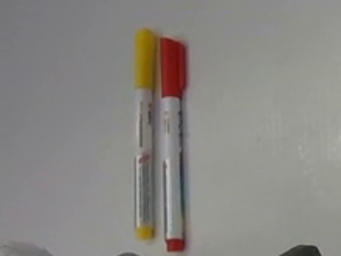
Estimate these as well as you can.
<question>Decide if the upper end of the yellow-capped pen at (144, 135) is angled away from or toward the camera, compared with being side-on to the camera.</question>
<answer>Away from the camera</answer>
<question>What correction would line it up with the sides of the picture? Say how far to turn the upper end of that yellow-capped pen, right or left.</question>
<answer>Turn it left by 1°</answer>
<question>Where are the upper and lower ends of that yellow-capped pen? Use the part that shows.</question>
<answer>(146, 29) and (143, 239)</answer>
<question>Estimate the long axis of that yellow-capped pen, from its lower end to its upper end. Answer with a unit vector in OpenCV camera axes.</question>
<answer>x=0.03, y=-0.96, z=0.27</answer>
